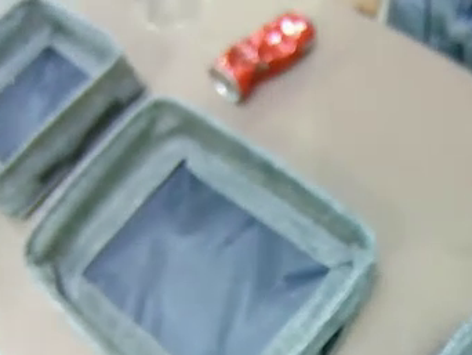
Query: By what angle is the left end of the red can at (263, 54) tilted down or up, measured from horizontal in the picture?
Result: down by 35°
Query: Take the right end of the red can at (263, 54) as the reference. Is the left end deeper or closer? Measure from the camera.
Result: closer
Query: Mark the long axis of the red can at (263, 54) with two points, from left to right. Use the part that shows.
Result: (216, 89) and (311, 22)
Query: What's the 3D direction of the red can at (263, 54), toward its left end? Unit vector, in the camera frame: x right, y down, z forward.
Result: (-0.71, 0.64, -0.29)
